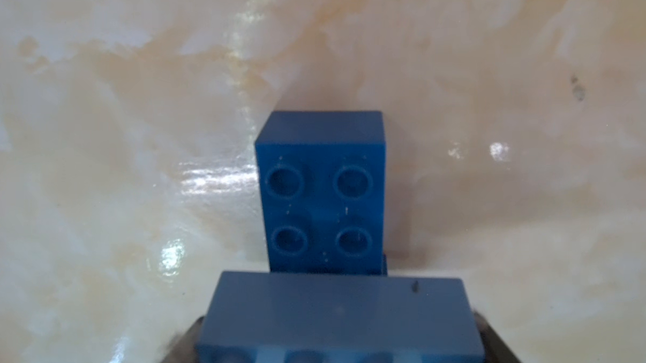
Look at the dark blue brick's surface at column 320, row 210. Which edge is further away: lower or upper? Lower
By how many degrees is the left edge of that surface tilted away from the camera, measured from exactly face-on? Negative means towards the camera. 6
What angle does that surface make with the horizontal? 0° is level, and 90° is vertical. 3°
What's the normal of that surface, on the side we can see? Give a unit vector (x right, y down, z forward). [-0.08, 0.46, -0.88]
